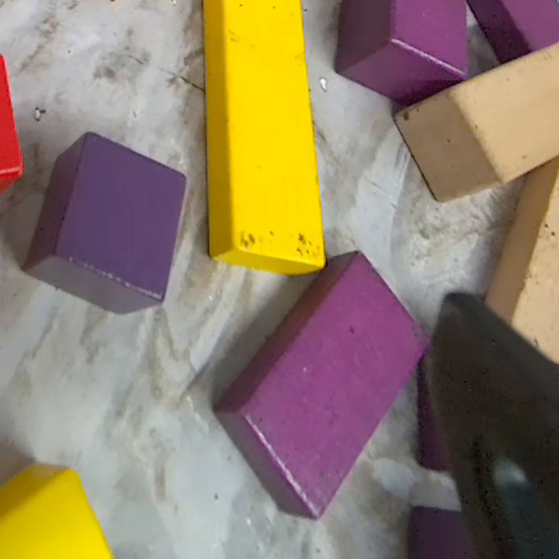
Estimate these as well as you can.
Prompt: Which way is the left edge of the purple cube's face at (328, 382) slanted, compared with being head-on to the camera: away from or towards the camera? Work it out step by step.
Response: Normal (right, down, forward): [0.50, -0.16, -0.85]
Result: towards

